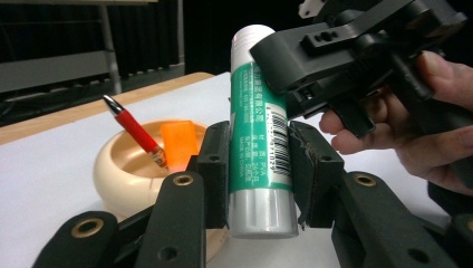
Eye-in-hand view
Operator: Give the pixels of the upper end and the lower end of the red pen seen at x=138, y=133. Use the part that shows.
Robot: x=104, y=95 and x=169, y=167
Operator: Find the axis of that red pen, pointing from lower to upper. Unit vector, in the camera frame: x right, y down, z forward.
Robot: x=-0.51, y=-0.75, z=-0.42
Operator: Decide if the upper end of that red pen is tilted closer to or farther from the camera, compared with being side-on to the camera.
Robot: closer to the camera
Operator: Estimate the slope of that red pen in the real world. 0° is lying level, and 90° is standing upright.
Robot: 55 degrees
